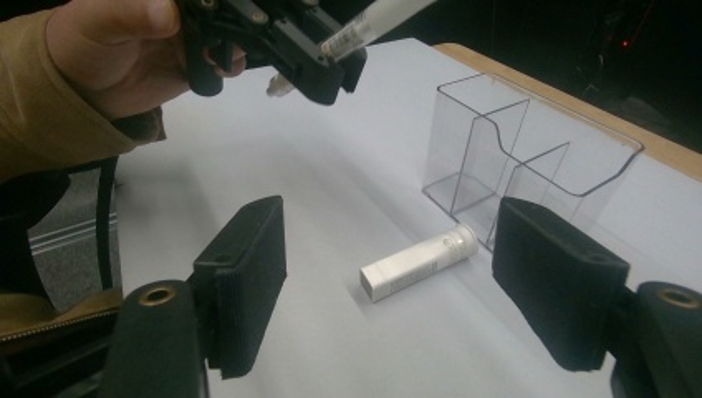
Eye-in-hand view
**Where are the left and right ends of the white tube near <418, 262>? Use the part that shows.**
<362, 287> and <476, 236>

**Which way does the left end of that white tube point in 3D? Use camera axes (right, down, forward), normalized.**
[-0.90, 0.32, -0.30]

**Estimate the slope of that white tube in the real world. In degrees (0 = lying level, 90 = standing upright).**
3°

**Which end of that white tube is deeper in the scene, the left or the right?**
the right end

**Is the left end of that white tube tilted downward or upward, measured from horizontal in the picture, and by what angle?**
24° downward

